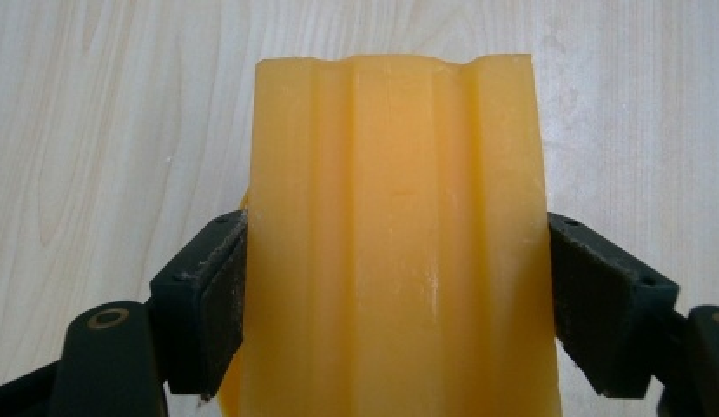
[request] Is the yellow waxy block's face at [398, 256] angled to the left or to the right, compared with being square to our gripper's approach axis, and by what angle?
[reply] To the left by 1 deg
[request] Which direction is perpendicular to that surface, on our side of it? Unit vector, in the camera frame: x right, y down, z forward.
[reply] (-0.01, -0.16, -0.99)
